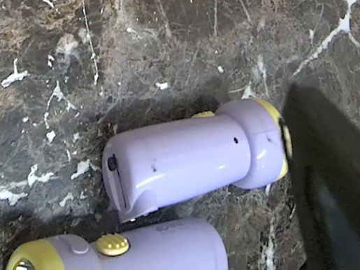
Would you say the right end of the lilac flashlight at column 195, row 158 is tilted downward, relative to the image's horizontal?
No
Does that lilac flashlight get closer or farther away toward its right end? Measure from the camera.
Farther away
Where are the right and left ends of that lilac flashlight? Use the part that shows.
column 287, row 134 and column 104, row 182
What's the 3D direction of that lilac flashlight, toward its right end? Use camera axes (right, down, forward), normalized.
(0.77, -0.17, 0.62)
